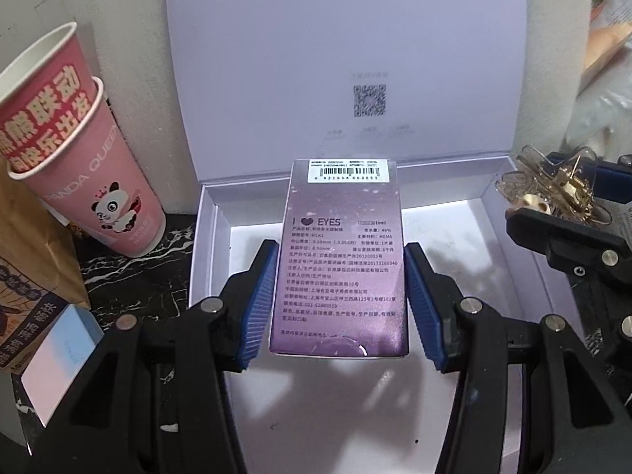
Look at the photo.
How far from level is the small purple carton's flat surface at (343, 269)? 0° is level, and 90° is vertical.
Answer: 0°.
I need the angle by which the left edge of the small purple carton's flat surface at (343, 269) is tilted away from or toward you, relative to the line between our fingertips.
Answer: Away from me by 1°.
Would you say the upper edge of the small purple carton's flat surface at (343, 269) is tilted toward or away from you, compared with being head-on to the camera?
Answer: Away from me.
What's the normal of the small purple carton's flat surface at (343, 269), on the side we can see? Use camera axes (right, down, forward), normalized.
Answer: (-0.07, -0.43, -0.90)
